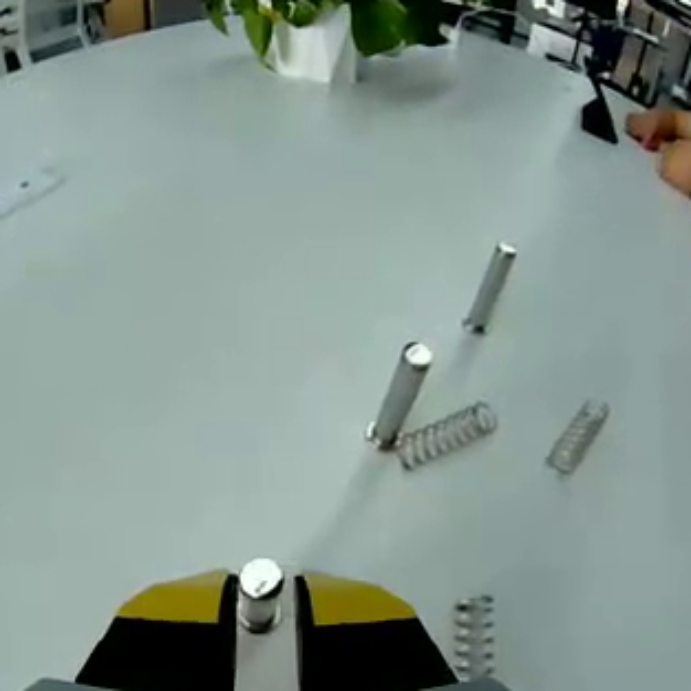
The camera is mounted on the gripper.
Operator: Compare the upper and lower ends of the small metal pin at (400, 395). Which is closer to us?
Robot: upper
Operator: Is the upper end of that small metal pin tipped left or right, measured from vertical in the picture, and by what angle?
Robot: 23 degrees right
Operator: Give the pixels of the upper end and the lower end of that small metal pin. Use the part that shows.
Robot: (422, 344) and (377, 446)
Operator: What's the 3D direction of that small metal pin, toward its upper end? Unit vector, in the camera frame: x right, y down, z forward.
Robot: x=0.17, y=-0.68, z=-0.71
